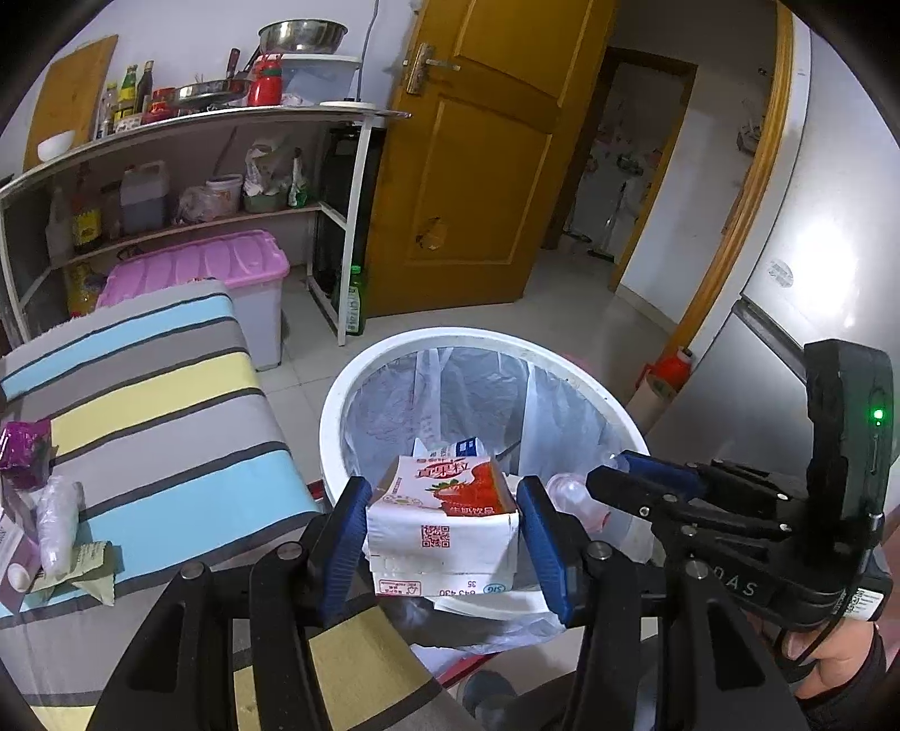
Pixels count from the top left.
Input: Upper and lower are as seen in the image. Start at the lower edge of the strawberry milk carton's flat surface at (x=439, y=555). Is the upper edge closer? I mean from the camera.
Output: yes
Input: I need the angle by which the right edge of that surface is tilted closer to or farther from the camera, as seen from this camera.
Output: 5° closer to the camera
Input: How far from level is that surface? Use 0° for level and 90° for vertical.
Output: 66°
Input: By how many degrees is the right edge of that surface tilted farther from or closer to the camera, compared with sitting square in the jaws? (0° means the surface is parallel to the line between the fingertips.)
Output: 4° closer to the camera
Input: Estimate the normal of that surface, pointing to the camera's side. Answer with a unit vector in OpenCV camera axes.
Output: x=-0.04, y=0.18, z=-0.98
